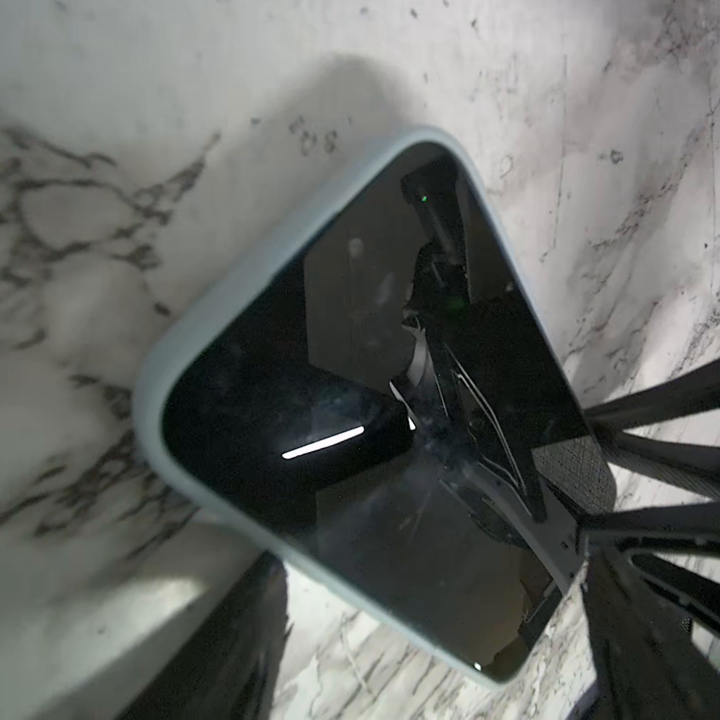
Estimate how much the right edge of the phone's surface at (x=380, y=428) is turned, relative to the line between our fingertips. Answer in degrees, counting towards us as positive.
-35
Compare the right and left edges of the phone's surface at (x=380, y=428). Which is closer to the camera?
left
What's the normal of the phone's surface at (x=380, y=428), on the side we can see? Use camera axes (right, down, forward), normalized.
x=0.47, y=0.27, z=-0.84
